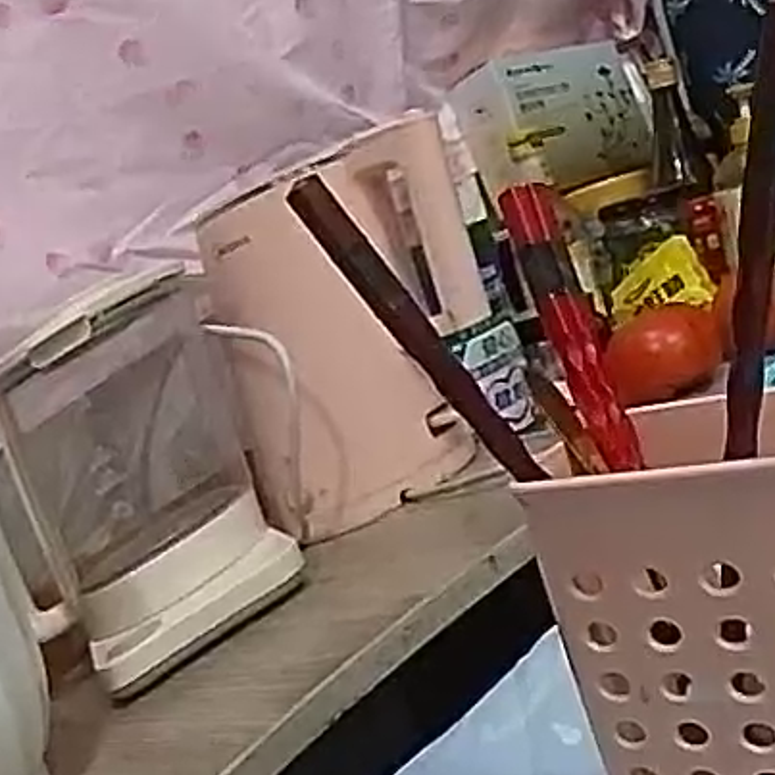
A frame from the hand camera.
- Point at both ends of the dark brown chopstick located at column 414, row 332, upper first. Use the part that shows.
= column 297, row 181 and column 536, row 485
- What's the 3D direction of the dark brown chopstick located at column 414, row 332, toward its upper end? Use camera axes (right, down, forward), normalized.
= x=-0.64, y=-0.73, z=-0.22
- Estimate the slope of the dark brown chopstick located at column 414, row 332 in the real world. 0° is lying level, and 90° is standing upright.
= 69°
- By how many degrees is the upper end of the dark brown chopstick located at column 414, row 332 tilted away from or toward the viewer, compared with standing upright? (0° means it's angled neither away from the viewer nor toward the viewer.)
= 7° toward
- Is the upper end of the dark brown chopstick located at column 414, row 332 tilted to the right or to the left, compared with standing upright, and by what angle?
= 20° left
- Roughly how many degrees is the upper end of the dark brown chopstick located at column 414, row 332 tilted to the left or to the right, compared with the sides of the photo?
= 38° left
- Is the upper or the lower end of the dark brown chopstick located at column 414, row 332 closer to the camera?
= upper
